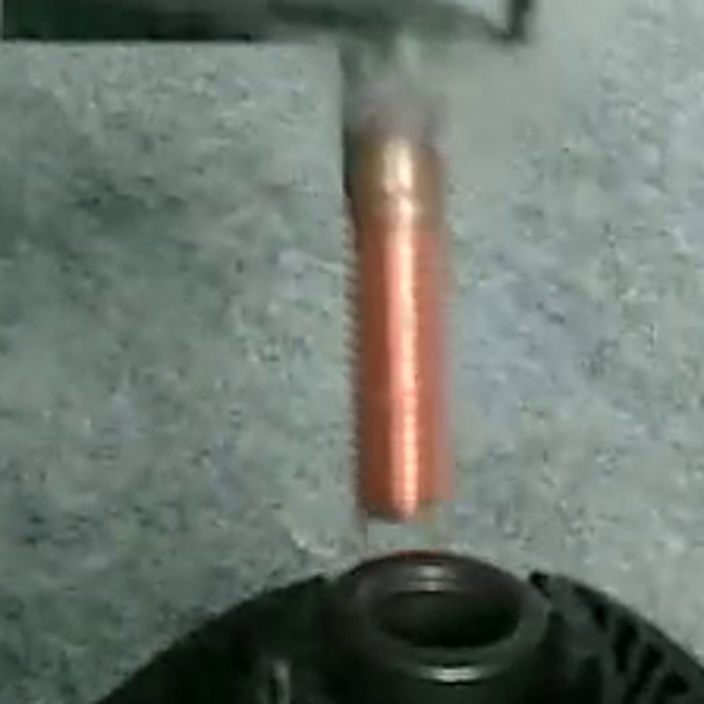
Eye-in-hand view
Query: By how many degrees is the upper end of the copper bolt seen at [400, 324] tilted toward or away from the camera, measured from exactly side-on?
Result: 1 degree away
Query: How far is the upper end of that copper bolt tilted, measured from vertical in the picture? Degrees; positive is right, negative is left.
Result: 0
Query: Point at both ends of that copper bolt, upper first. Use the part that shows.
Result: [401, 127] and [399, 520]
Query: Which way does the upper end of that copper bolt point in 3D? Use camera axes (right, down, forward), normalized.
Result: [0.00, -1.00, 0.00]
